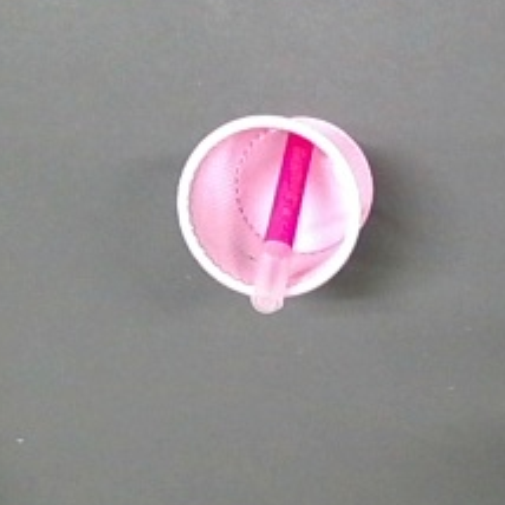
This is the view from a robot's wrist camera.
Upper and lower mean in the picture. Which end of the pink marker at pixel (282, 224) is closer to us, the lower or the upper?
the lower end
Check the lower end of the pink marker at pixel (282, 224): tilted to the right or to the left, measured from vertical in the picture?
to the left
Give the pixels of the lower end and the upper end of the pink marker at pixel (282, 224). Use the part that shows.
(263, 313) and (302, 135)
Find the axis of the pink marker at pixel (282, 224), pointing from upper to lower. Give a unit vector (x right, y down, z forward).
x=-0.18, y=0.77, z=-0.61
